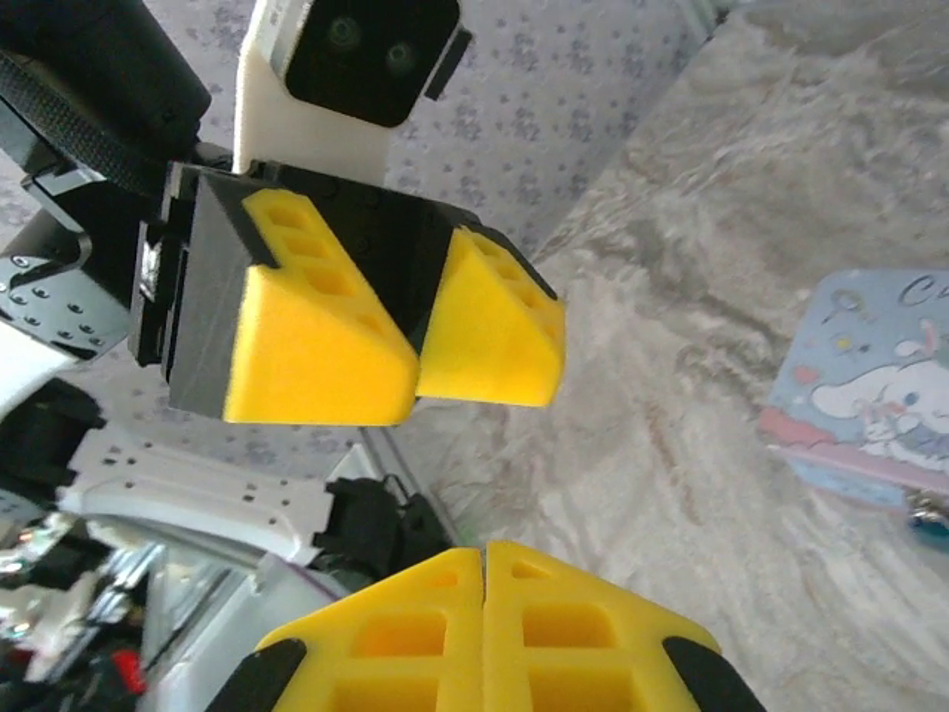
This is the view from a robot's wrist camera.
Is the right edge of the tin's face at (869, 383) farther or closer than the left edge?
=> Closer
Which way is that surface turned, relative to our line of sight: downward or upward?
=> Upward
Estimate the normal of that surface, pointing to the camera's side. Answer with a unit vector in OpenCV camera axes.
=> (-0.67, -0.50, -0.55)
